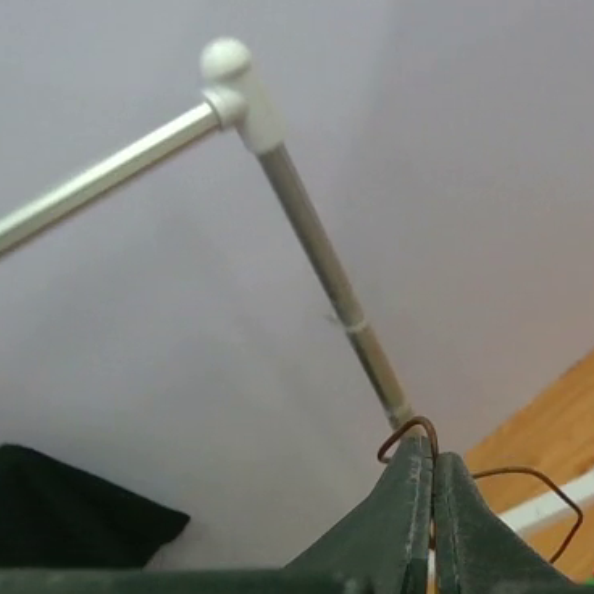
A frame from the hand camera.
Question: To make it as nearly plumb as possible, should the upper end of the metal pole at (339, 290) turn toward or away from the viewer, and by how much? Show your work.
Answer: Ends: upper (269, 149); lower (404, 422)
Axis, lower to upper (right, down, forward): [-0.40, -0.74, -0.54]
Up: [-0.41, -0.80, -0.43]
Result: turn it 7° away from the viewer

